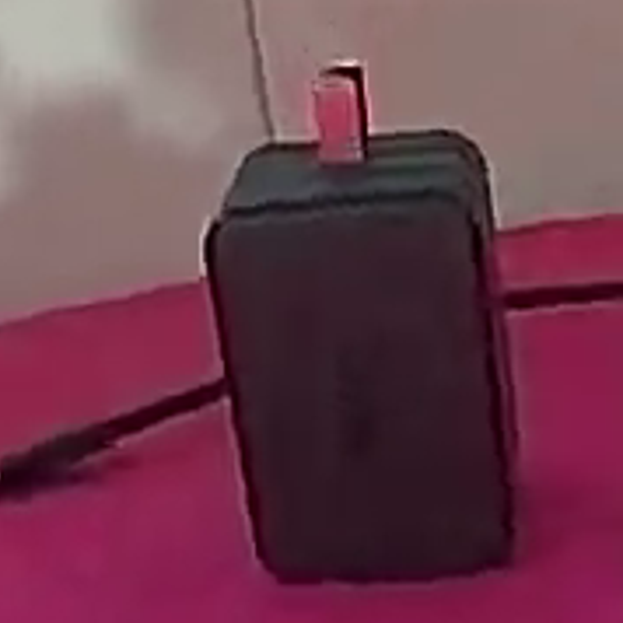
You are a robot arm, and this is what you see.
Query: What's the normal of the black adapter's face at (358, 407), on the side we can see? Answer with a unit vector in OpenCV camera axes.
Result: (-0.11, 0.32, -0.94)
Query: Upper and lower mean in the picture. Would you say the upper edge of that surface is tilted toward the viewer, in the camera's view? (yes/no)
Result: Yes.
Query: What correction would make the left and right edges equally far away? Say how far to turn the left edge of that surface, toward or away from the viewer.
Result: Turn it 5° toward the viewer.
